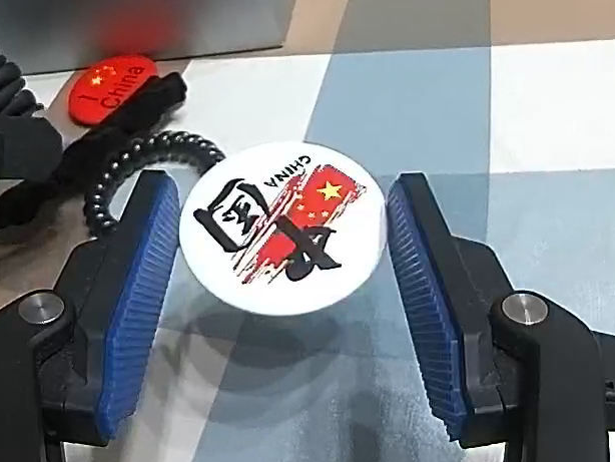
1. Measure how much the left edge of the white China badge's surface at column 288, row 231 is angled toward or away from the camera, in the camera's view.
away by 2 degrees
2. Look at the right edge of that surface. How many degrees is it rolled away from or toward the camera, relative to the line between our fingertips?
toward by 3 degrees
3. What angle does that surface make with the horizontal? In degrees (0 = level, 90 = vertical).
16 degrees
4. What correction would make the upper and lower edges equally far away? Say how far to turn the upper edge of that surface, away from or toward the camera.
turn it toward the camera by 28 degrees
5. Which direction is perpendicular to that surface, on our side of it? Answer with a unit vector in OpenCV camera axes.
x=-0.01, y=-0.47, z=-0.88
